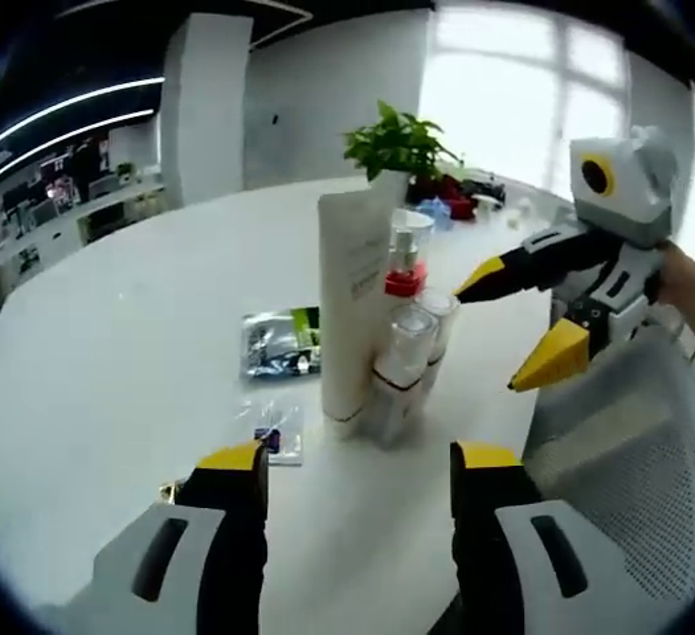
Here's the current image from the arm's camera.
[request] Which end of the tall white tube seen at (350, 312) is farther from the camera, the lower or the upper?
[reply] The lower end
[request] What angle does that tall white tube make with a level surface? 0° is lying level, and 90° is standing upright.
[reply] 86°
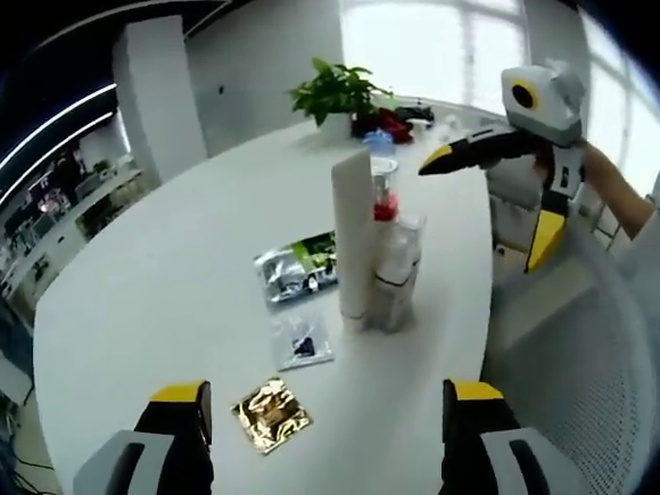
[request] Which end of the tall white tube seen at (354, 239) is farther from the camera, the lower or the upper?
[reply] The lower end
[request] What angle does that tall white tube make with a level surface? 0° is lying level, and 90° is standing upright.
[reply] 87°
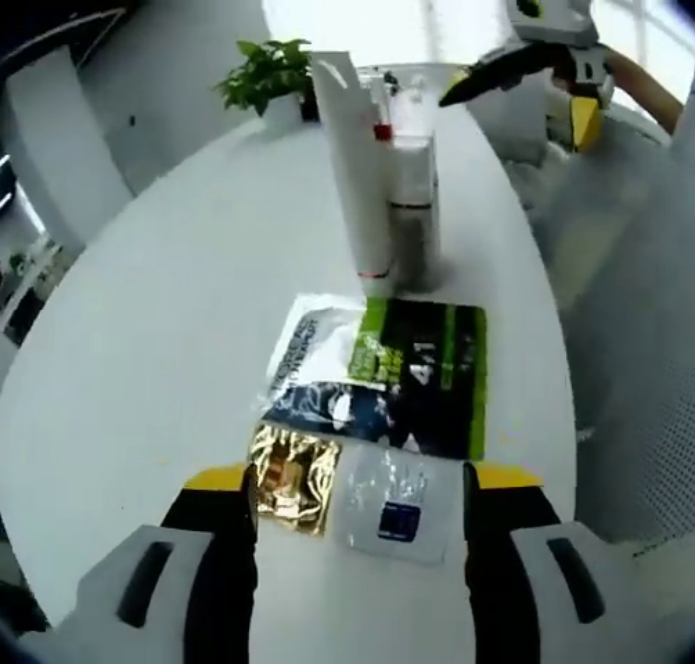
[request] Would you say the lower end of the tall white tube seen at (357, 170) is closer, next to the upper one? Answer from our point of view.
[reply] Nope
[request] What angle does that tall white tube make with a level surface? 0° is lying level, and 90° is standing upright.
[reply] 89°
